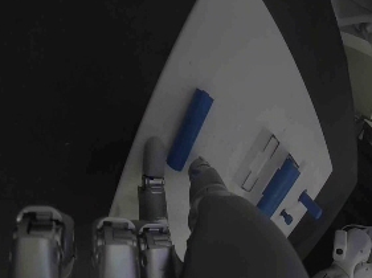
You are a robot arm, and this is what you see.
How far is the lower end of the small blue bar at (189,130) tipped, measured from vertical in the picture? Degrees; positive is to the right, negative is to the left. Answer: -24
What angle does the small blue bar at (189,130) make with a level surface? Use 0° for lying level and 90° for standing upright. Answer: 2 degrees
